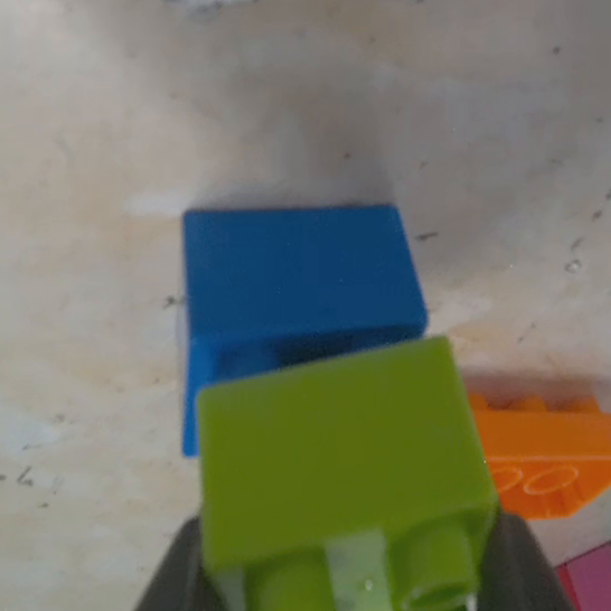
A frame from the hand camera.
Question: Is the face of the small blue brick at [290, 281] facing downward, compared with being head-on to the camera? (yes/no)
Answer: no

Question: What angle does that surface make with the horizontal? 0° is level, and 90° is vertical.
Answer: 87°

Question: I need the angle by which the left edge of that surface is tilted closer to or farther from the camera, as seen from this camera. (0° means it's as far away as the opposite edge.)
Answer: 6° closer to the camera

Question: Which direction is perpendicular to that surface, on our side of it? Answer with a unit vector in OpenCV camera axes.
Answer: [0.10, -0.48, -0.87]

